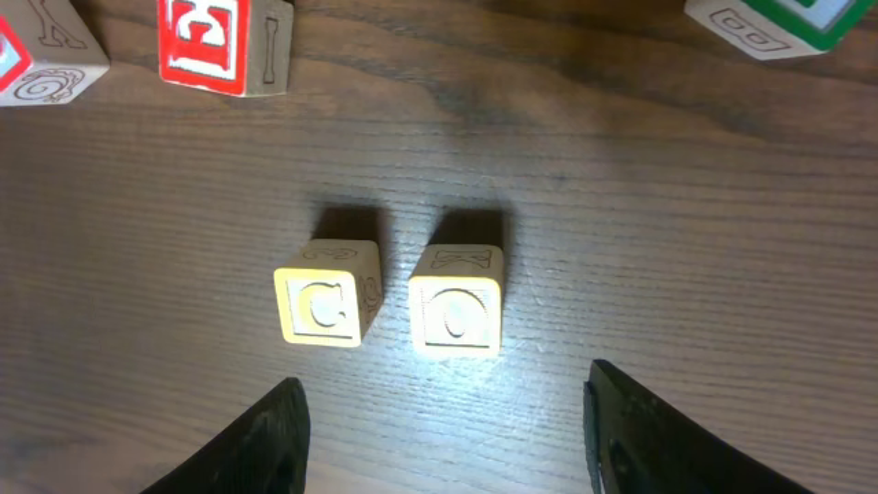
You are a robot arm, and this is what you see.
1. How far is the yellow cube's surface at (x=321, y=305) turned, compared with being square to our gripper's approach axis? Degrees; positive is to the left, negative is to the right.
8
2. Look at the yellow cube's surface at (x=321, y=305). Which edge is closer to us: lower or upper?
the upper edge
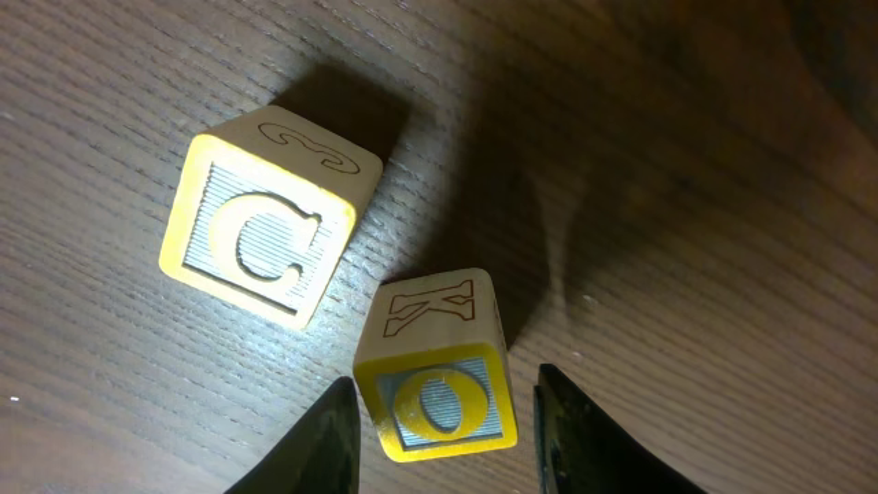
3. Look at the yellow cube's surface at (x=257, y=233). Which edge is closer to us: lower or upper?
the upper edge
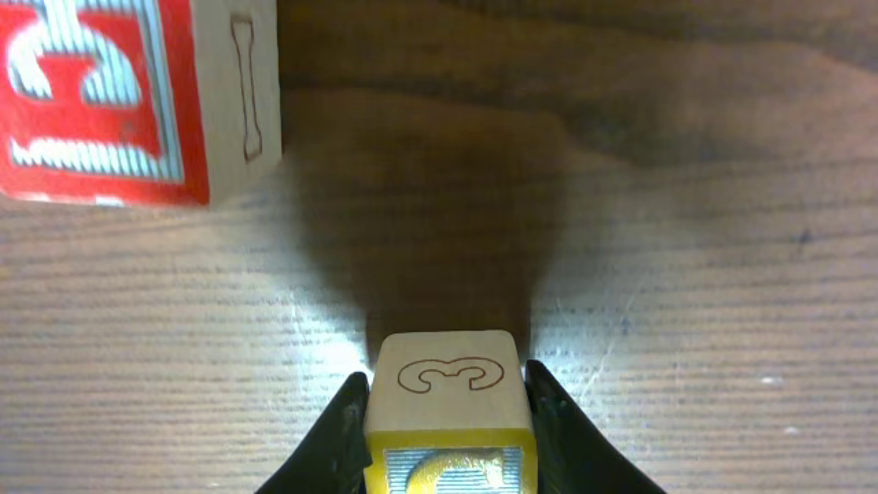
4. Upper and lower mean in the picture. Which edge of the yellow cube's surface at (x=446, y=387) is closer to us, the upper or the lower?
the lower edge
